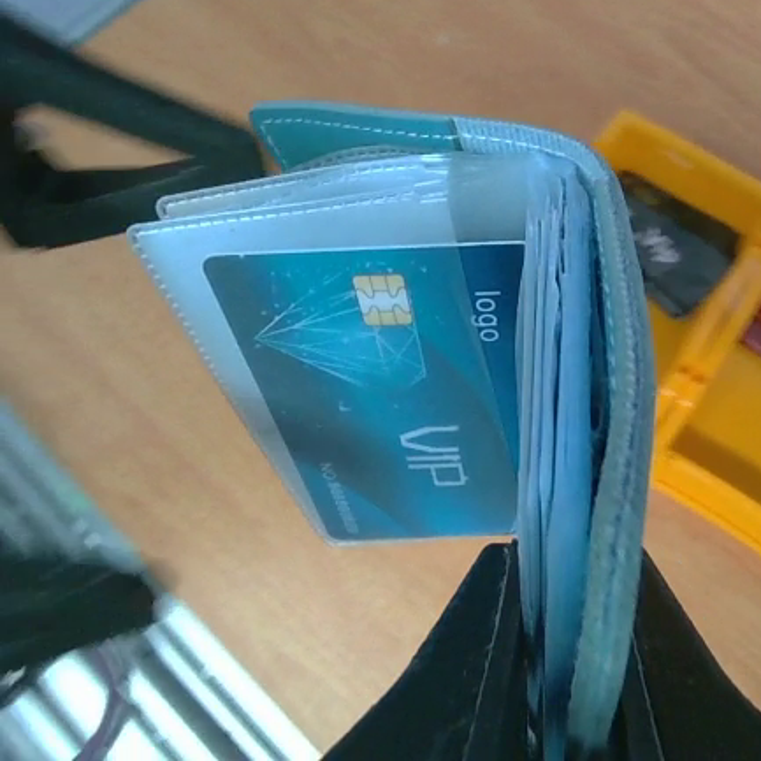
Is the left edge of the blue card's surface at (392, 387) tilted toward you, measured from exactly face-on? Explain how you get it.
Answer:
Normal (right, down, forward): x=-0.14, y=0.70, z=-0.70
Result: Nope.
